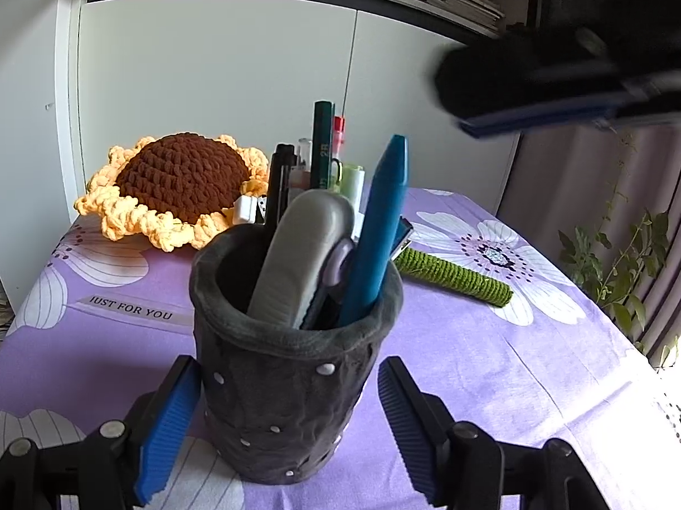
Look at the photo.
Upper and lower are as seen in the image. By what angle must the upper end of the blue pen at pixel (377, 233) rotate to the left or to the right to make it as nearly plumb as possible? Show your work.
Ends: upper (400, 135); lower (351, 330)
Axis, lower to upper (right, down, forward): [0.21, -0.92, -0.34]
Up: [0.18, -0.85, -0.49]
Result: 0 deg
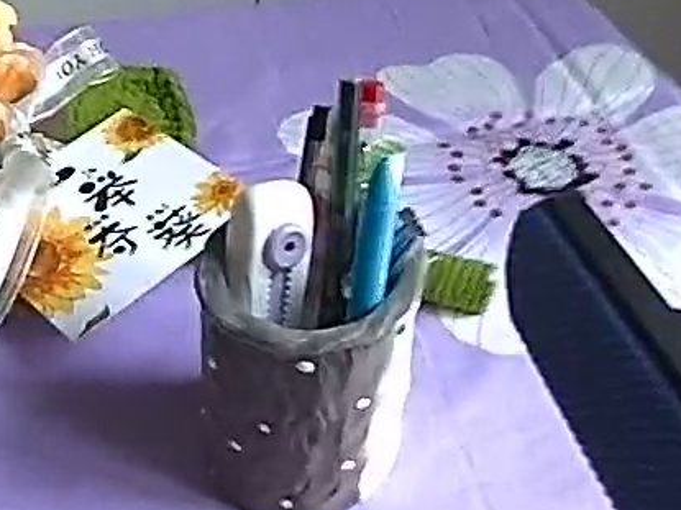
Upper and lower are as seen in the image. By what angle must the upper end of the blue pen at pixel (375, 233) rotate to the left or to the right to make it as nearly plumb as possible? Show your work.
Ends: upper (390, 147); lower (359, 319)
Axis, lower to upper (right, down, forward): [0.13, -0.87, -0.48]
Up: [0.04, -0.74, -0.67]
Result: Turn it left by 4 deg
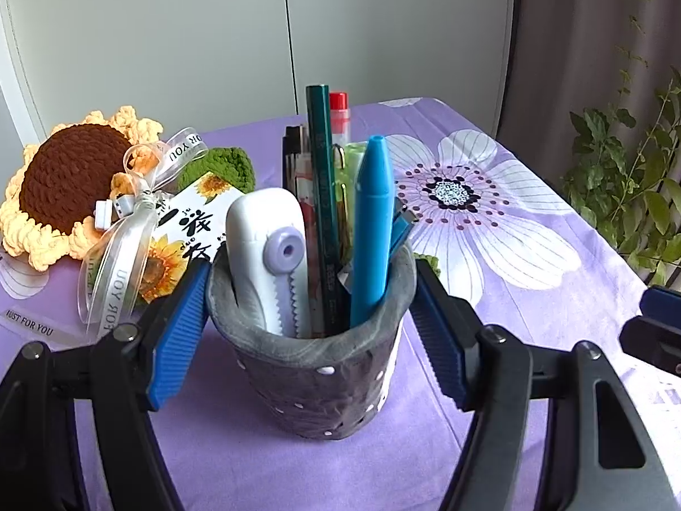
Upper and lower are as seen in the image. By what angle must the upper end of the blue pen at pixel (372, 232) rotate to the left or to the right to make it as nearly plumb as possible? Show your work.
Ends: upper (378, 135); lower (363, 328)
Axis, lower to upper (right, down, forward): [0.02, -0.78, -0.63]
Up: [-0.01, -0.67, -0.74]
Result: Turn it left by 1 deg
